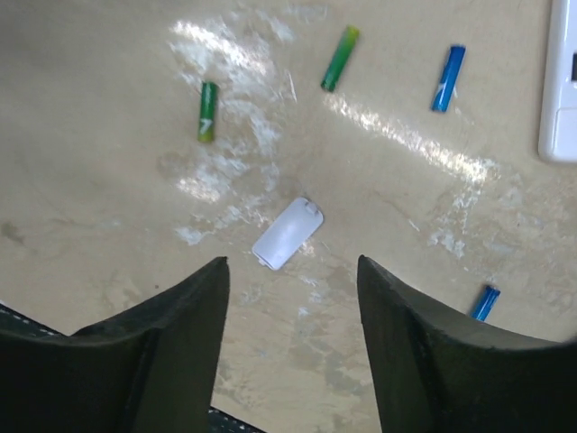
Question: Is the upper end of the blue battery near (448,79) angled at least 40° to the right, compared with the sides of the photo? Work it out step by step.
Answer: Ends: upper (459,45); lower (438,111)
Result: No

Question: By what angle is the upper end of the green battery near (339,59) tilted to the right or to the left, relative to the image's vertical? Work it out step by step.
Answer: Ends: upper (355,27); lower (325,90)
Result: 25° to the right

